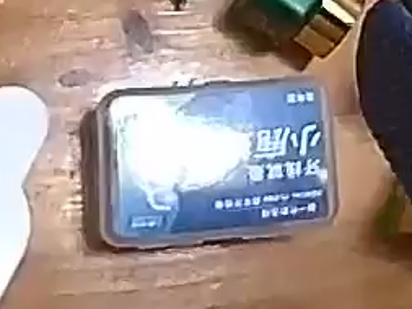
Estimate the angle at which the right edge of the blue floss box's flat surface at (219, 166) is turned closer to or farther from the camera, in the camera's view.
Farther by 14°.
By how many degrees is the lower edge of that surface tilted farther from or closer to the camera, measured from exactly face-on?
Closer by 4°.
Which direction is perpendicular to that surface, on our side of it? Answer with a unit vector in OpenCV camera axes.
[0.23, -0.08, -0.97]
